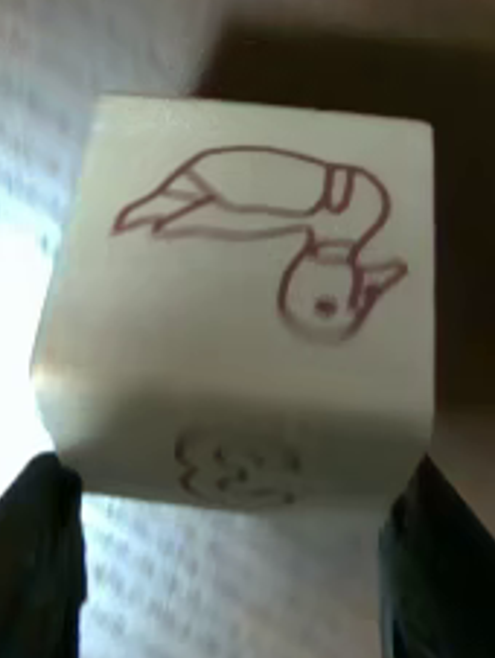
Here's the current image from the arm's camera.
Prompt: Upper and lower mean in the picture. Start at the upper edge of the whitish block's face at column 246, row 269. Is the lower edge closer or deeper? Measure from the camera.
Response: Closer

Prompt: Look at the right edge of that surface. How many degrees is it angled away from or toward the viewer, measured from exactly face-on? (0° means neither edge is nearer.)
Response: Toward the viewer by 1 degree

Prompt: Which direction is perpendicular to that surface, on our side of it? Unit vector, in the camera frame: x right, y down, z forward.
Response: (-0.01, -0.35, -0.94)

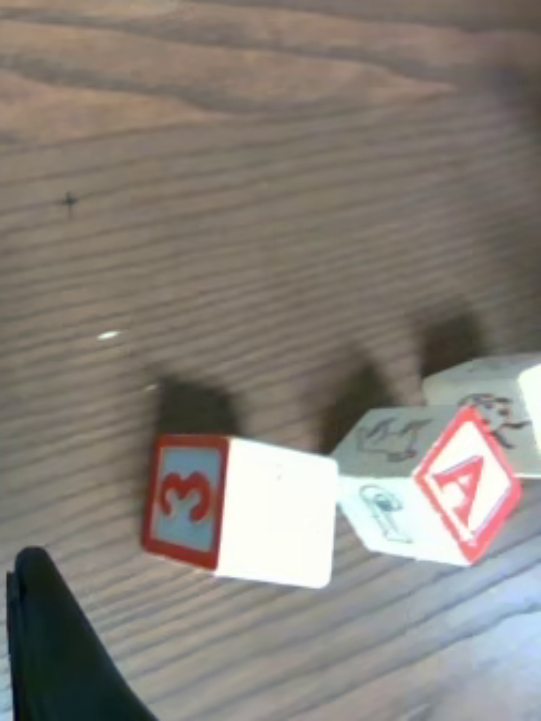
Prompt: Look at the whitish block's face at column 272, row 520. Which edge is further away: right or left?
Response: The right edge

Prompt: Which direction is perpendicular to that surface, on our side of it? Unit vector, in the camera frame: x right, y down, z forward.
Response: (0.66, -0.08, -0.75)

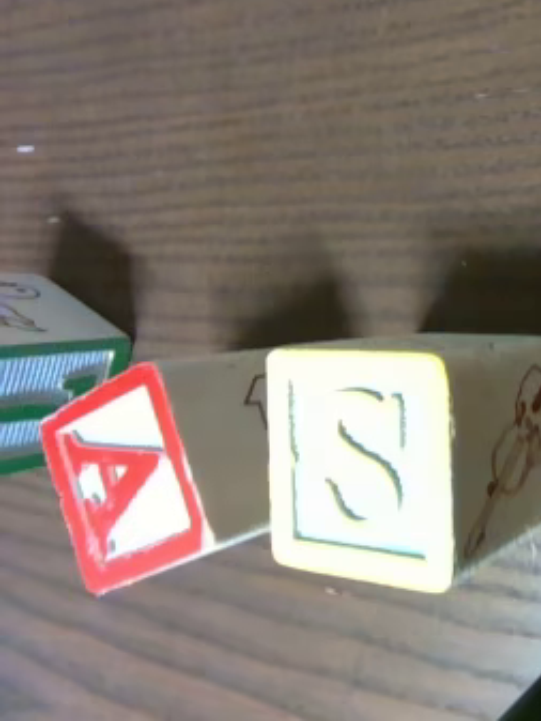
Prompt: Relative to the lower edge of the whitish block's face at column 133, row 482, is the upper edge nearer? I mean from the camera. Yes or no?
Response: Yes

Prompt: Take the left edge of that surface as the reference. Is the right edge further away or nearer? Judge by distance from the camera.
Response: Nearer

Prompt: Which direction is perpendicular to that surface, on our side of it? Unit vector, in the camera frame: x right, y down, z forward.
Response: (-0.76, 0.08, -0.64)

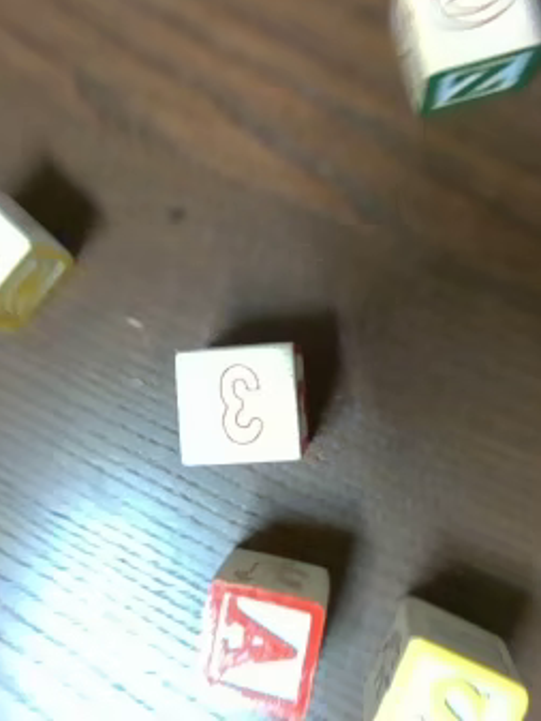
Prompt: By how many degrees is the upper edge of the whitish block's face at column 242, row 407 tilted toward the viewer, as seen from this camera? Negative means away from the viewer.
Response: 4

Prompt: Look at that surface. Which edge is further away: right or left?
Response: The left edge

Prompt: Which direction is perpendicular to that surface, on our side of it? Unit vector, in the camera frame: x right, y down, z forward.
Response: (-0.11, -0.01, -0.99)

